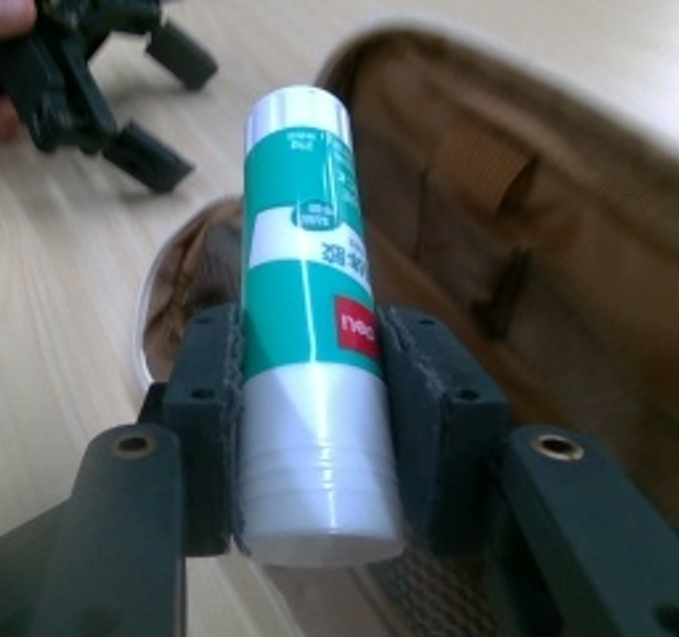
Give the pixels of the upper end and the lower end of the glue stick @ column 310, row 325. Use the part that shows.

column 295, row 86 and column 324, row 566

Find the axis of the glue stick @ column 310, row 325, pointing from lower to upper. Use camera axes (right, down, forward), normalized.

x=-0.08, y=-0.83, z=0.55

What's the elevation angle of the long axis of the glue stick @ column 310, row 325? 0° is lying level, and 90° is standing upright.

3 deg

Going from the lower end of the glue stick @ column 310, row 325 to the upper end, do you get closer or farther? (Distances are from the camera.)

farther

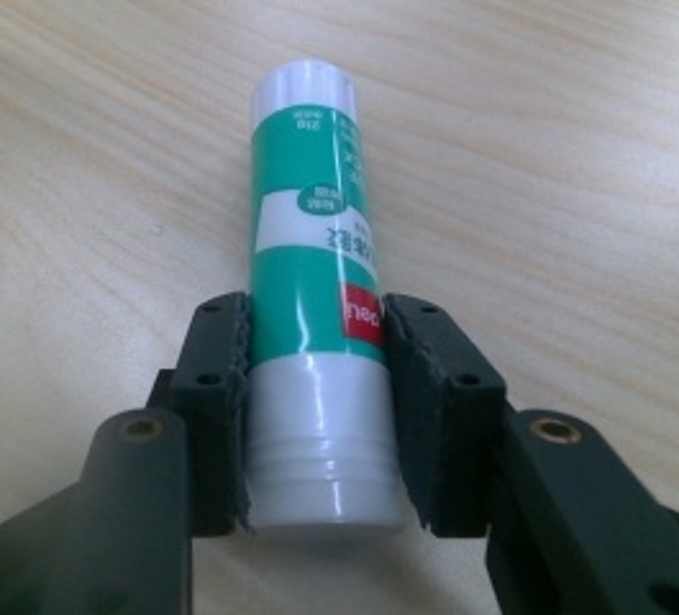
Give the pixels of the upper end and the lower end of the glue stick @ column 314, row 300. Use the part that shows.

column 298, row 60 and column 330, row 539

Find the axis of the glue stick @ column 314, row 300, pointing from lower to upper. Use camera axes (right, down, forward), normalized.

x=-0.08, y=-0.90, z=0.44

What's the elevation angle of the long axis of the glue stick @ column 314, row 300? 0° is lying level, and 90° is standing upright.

2 deg

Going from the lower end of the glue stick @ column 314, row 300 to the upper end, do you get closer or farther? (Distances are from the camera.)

farther

